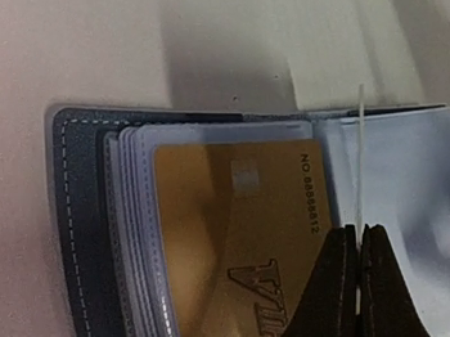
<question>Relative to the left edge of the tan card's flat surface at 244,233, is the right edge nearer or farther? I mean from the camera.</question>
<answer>Farther</answer>
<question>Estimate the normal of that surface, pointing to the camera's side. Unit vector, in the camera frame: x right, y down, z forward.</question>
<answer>x=0.43, y=-0.06, z=-0.90</answer>
